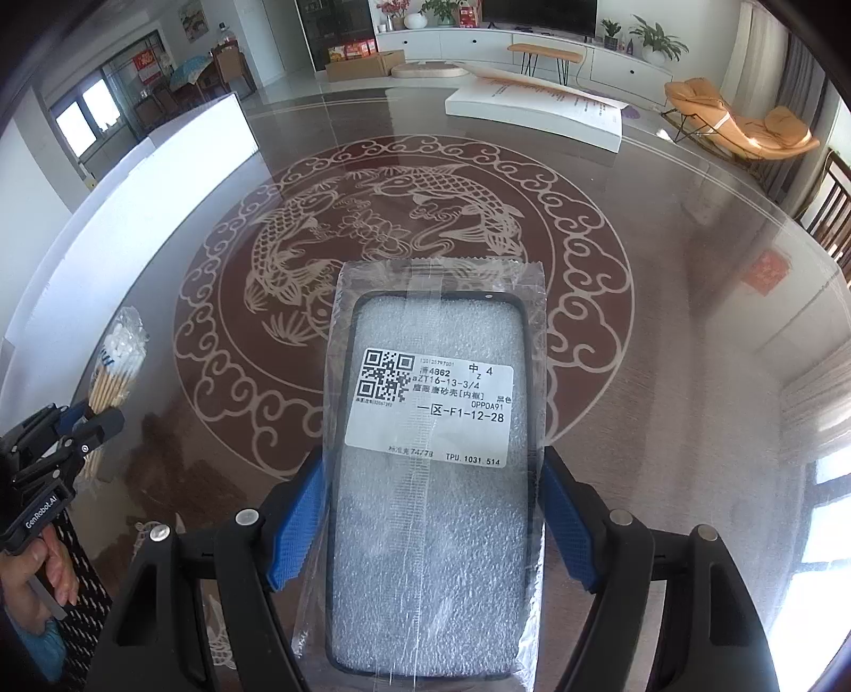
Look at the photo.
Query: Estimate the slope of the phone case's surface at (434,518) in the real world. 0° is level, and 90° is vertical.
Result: 5°
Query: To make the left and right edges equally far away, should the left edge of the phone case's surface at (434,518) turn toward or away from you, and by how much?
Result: turn it 2° toward me
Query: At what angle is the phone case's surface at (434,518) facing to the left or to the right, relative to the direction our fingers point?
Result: 4° to the left
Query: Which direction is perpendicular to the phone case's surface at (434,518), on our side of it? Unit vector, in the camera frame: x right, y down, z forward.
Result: [-0.06, -0.42, -0.91]
